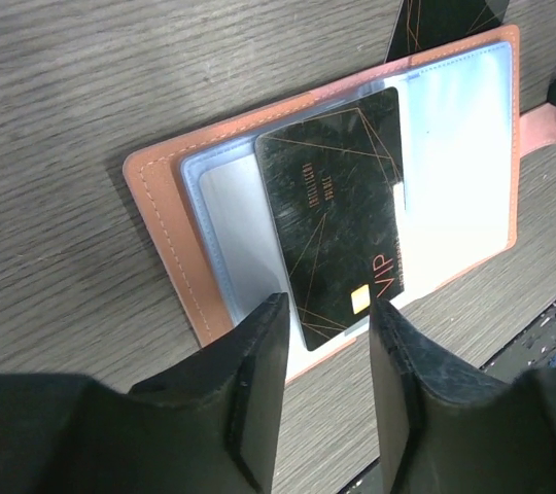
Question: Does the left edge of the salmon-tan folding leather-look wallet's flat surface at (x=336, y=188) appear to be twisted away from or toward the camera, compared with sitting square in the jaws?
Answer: Toward the camera

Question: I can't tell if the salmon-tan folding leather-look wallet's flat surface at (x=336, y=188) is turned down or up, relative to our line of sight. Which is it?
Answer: Down

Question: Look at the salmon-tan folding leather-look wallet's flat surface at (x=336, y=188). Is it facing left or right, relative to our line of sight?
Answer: Right

